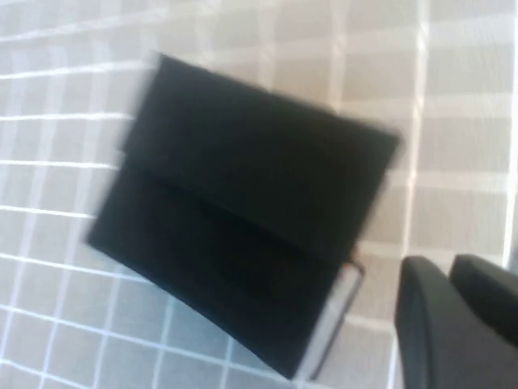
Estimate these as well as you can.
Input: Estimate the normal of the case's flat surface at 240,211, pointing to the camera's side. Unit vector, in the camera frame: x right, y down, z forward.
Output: [-0.45, -0.15, -0.88]
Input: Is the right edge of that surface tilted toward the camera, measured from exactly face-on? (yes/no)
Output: yes
